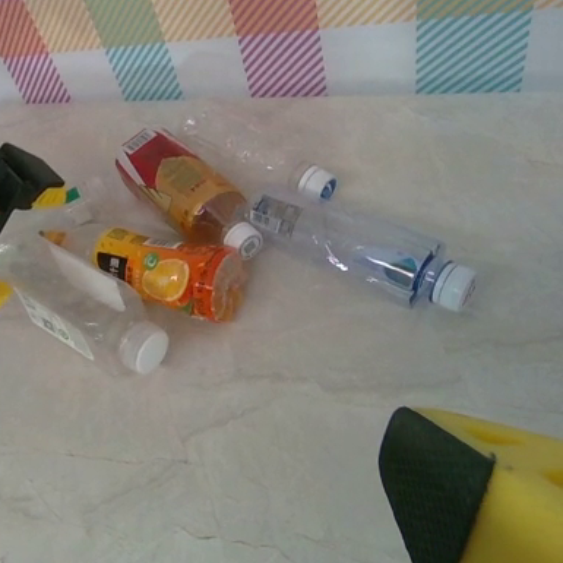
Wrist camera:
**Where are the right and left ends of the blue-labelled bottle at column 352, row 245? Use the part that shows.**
column 472, row 292 and column 248, row 204

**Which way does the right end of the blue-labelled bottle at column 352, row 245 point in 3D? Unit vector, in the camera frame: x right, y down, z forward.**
(0.86, 0.40, -0.31)

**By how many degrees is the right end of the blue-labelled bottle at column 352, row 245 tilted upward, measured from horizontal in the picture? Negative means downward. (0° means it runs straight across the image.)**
-21

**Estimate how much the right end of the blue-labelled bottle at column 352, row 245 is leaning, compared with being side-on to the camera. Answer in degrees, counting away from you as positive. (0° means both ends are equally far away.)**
-14

